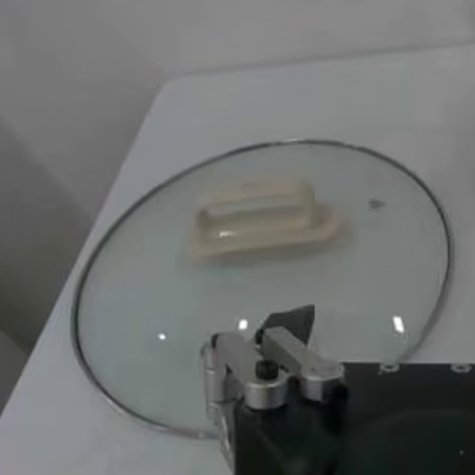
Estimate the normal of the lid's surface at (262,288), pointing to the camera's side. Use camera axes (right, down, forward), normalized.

[-0.23, -0.68, -0.69]

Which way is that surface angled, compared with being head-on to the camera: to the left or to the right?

To the left.

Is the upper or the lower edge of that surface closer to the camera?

The lower edge.

